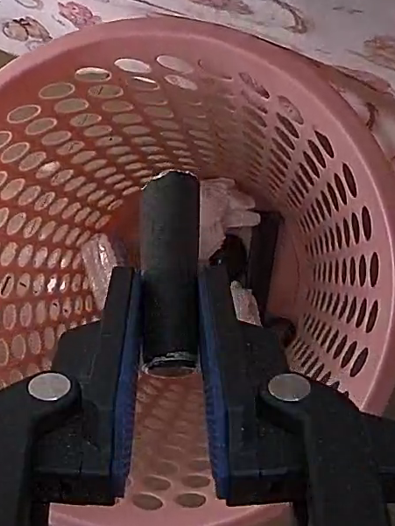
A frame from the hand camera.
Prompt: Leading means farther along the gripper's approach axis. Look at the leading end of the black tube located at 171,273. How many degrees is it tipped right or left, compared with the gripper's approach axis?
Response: Right by 1 deg

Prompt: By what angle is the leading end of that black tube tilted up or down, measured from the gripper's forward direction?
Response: Up by 29 deg

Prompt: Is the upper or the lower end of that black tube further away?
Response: Upper

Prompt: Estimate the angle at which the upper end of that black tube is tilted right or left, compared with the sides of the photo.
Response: 0 deg

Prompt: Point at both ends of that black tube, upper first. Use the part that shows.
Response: 172,171 and 170,376

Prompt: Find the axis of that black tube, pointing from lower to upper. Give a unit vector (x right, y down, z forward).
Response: [-0.02, -0.84, 0.55]

